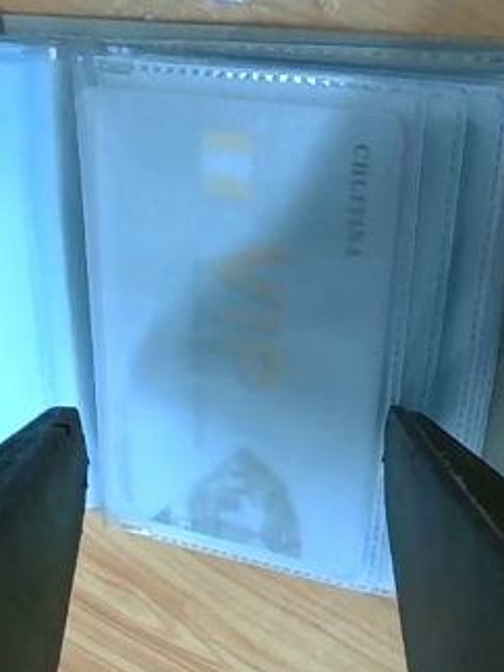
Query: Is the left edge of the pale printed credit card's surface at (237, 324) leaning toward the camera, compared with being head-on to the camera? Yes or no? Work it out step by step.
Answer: Normal (right, down, forward): (-0.27, 0.42, -0.87)
Result: no
